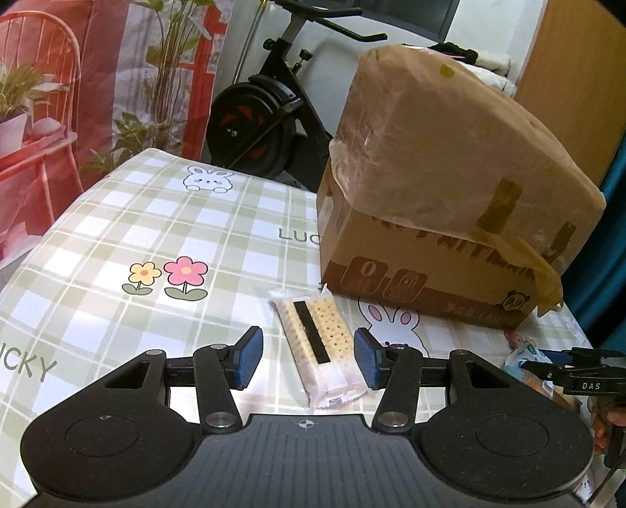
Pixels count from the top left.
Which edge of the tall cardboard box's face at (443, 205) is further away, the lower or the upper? The lower edge.
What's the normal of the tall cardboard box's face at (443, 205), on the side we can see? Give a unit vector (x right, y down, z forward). x=-0.04, y=0.62, z=-0.78
